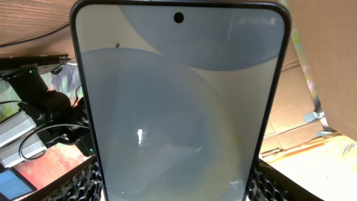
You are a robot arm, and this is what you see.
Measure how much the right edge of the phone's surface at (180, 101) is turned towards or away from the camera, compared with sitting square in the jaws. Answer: towards the camera by 2°
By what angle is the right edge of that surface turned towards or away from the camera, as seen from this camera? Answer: towards the camera by 2°
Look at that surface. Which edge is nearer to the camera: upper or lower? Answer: the upper edge
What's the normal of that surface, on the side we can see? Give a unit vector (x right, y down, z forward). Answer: (-0.03, 0.39, -0.92)
